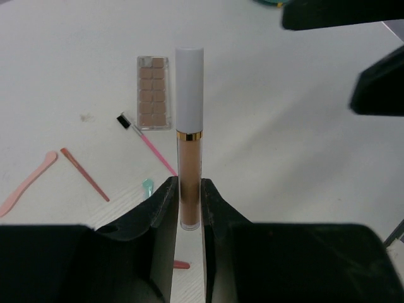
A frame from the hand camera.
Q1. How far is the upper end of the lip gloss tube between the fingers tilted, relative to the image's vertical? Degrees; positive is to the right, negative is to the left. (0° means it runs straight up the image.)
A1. 0

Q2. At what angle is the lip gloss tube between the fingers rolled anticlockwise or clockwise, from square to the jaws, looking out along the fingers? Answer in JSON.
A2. {"direction": "clockwise", "degrees": 1}

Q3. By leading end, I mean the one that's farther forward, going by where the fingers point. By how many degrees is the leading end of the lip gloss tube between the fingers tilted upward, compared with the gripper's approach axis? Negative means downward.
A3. 64

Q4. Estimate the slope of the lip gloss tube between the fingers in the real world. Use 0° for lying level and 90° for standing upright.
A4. 41 degrees

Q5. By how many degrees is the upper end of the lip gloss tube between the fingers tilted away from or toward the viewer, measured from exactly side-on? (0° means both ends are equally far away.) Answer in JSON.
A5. {"direction": "toward", "degrees": 24}

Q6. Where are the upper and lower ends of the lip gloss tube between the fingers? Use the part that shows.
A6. x=189, y=47 and x=190, y=230

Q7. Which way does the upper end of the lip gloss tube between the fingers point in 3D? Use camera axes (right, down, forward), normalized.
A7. x=0.02, y=-0.92, z=-0.40

